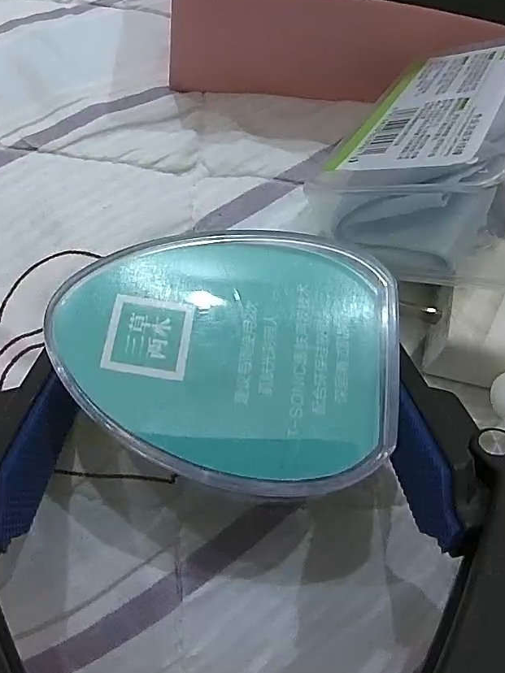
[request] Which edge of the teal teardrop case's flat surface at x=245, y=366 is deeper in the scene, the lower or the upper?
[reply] upper
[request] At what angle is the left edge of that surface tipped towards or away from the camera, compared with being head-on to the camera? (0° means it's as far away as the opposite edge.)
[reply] 3 deg towards
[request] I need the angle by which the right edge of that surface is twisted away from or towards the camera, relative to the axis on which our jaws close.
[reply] 1 deg towards
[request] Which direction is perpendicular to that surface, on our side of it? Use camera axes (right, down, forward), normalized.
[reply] x=0.06, y=-0.34, z=-0.94
